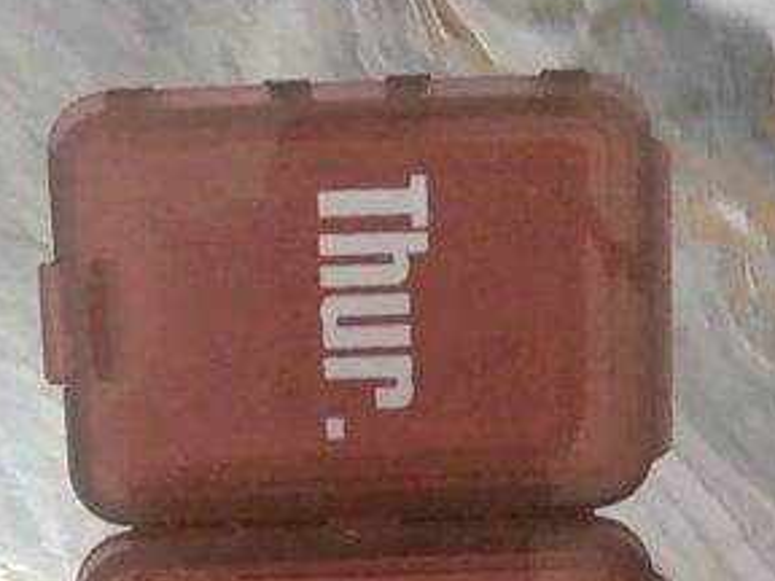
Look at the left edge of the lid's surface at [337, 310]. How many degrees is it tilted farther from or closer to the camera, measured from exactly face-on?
Farther from the camera by 2 degrees.
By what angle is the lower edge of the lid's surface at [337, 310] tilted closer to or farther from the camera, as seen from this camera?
Farther from the camera by 1 degree.
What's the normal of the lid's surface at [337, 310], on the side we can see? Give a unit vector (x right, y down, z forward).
[0.01, 0.00, -1.00]
